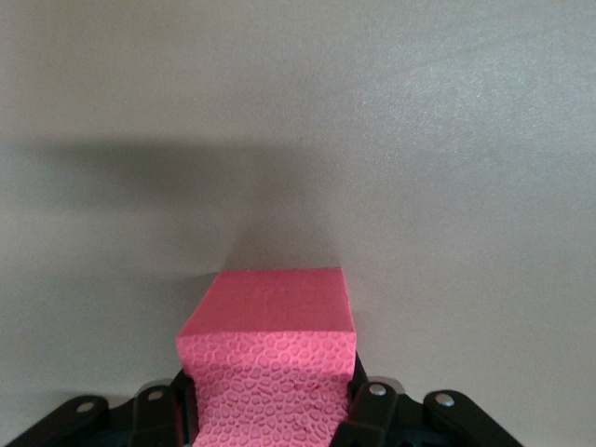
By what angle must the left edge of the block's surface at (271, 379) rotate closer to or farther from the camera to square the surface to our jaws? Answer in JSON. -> {"turn": "closer", "degrees": 2}
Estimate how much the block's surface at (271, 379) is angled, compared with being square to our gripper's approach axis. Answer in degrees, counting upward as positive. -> -2
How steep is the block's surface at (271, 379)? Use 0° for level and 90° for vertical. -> 6 deg.
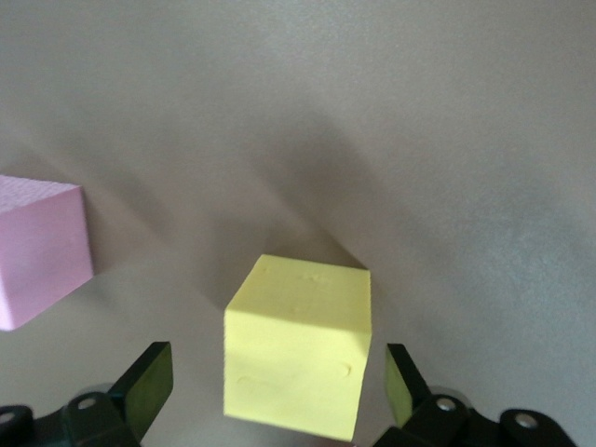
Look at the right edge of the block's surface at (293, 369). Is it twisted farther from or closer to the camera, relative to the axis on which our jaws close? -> Closer.
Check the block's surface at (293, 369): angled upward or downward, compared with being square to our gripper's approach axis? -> Down.
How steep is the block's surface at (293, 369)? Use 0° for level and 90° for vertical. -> 1 deg.
